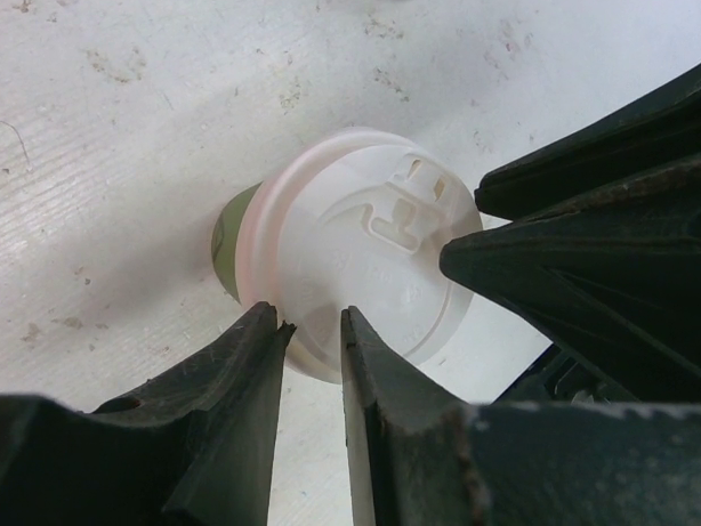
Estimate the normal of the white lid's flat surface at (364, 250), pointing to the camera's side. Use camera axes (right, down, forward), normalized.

(0.40, 0.13, -0.91)

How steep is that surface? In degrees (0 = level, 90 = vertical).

7°.

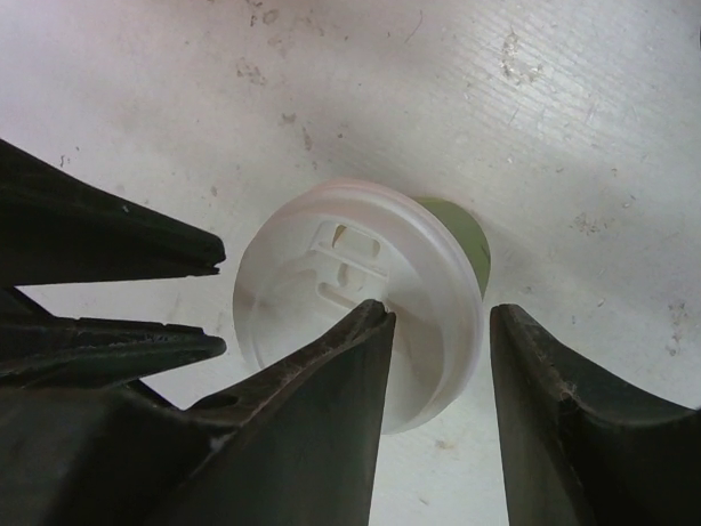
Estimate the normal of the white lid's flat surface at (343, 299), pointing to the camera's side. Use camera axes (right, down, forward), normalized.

(-0.45, 0.27, -0.85)

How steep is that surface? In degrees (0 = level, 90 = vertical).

5°.

